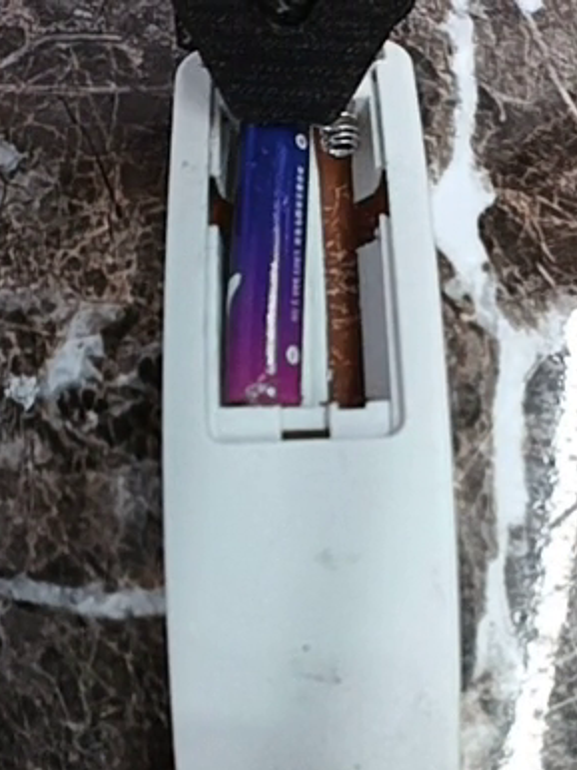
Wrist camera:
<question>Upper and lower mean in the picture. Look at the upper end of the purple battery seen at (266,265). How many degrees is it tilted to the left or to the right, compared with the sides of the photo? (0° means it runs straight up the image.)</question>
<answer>To the right by 3°.</answer>
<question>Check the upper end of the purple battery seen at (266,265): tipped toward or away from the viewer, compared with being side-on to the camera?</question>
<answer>Away from the viewer.</answer>
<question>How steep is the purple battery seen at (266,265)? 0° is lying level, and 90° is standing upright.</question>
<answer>1°.</answer>
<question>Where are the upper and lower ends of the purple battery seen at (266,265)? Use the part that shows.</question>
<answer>(273,125) and (261,404)</answer>
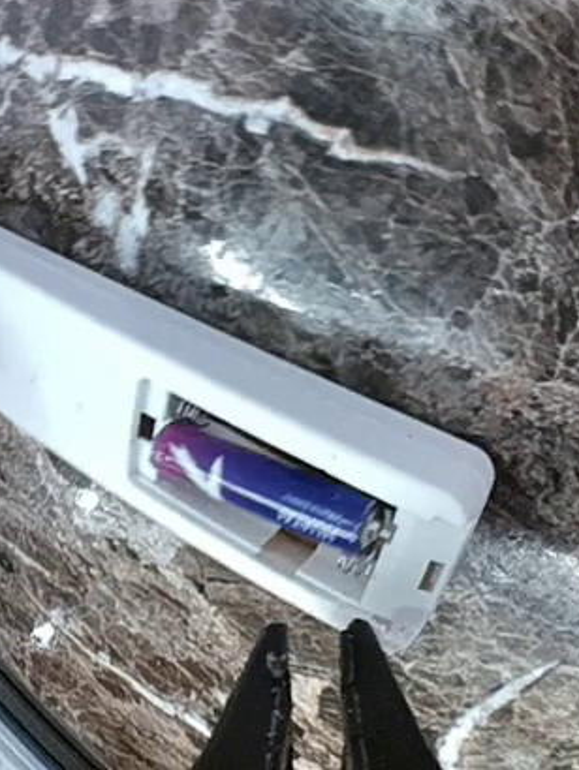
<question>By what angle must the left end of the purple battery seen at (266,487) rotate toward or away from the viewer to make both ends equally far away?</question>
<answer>Turn it toward the viewer by 24°.</answer>
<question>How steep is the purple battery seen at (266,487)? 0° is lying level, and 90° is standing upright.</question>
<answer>3°.</answer>
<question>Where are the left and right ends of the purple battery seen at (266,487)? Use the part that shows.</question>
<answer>(158,433) and (377,538)</answer>
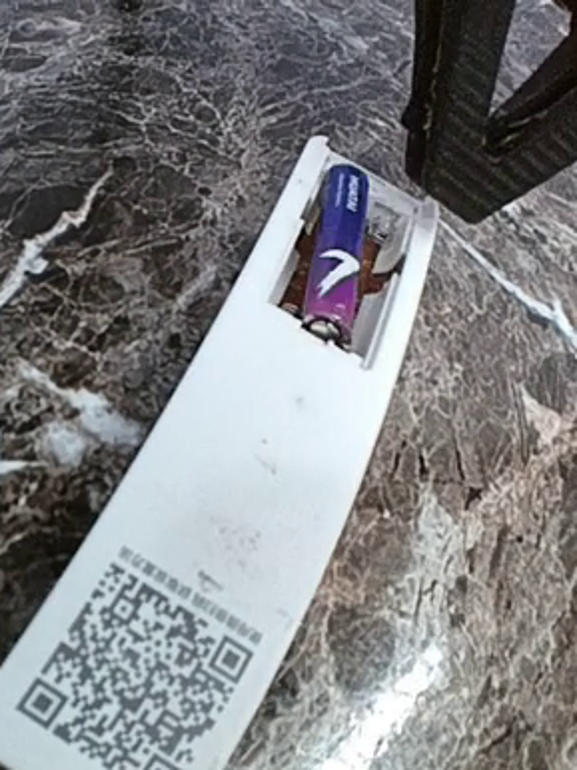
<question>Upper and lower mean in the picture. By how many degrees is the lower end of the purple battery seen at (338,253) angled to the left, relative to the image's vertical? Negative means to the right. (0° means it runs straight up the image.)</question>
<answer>8</answer>
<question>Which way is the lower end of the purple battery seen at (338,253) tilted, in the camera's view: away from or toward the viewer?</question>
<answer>Toward the viewer.</answer>
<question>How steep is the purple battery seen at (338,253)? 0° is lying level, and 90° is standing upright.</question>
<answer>6°.</answer>
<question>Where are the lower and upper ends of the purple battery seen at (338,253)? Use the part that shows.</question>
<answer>(324,340) and (348,164)</answer>
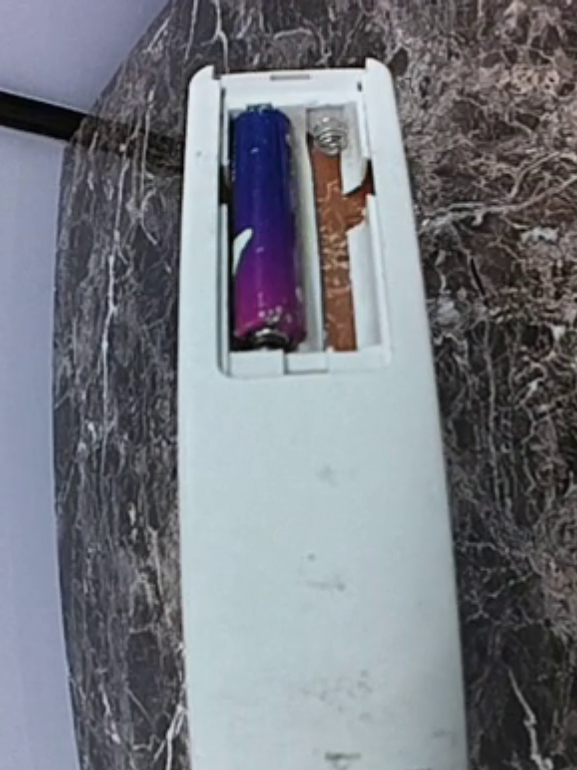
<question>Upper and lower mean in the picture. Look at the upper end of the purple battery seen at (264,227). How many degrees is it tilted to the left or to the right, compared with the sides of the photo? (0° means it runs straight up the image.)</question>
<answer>To the left by 1°.</answer>
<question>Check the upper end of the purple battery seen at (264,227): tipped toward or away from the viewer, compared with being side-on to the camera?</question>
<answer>Away from the viewer.</answer>
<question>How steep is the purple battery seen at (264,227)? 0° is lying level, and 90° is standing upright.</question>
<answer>4°.</answer>
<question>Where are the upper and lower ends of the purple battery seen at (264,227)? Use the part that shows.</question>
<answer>(262,106) and (268,349)</answer>
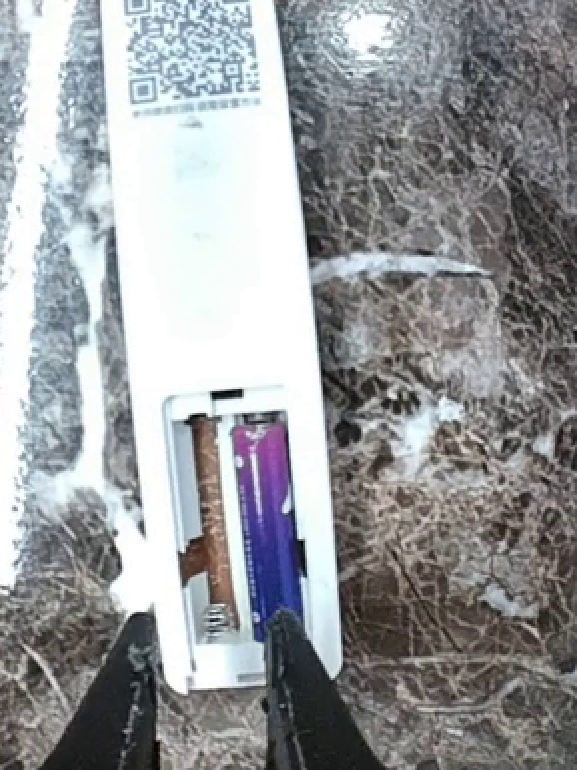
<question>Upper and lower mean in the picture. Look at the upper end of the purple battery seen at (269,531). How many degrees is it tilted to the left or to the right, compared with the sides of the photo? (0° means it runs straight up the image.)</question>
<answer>To the left by 4°.</answer>
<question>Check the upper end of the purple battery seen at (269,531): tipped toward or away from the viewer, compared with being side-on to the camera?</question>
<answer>Toward the viewer.</answer>
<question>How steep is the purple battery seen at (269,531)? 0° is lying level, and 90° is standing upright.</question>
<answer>1°.</answer>
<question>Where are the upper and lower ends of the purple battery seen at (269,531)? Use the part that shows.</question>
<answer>(260,424) and (277,640)</answer>
